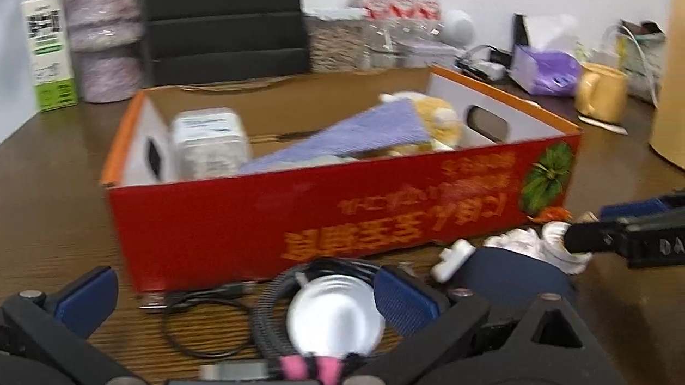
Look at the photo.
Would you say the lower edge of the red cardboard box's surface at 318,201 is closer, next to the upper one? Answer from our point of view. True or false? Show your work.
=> Normal (right, down, forward): [0.35, 0.50, -0.79]
Result: False
